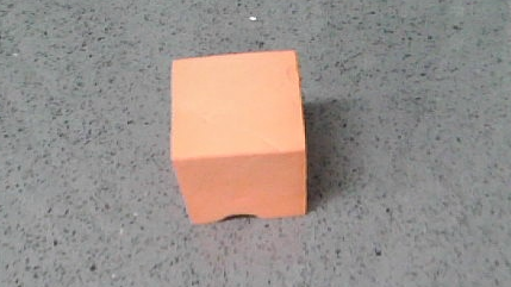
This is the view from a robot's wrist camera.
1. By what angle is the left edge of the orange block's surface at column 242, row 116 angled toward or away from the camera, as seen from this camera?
6 deg away from the camera
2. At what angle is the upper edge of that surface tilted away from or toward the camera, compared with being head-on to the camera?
40 deg away from the camera
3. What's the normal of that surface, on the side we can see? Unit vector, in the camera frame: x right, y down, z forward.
(-0.06, -0.60, -0.80)
